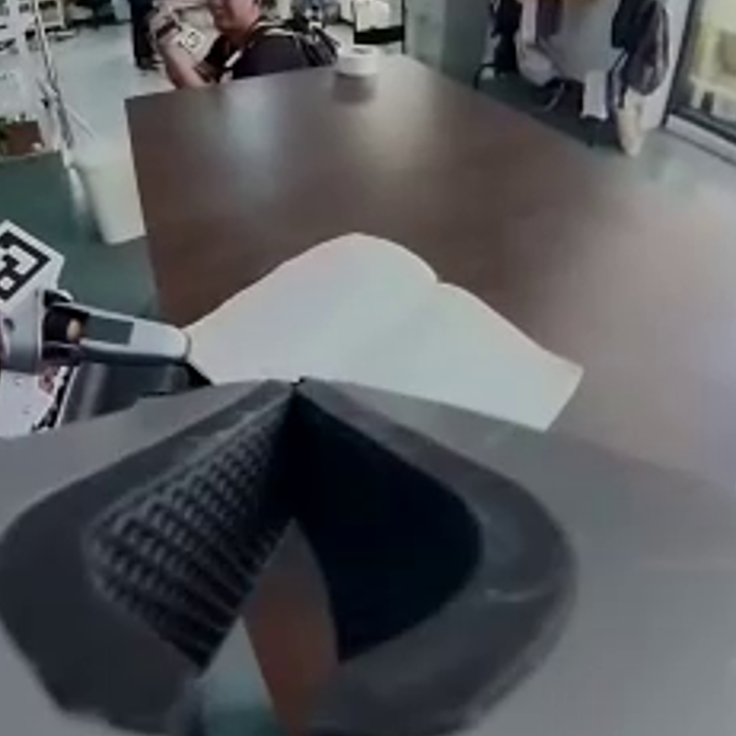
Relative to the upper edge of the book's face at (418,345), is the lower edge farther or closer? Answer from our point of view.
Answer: Closer.
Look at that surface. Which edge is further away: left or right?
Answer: Right.
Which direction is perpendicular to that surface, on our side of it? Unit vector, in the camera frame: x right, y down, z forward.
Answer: [0.10, -0.57, -0.81]
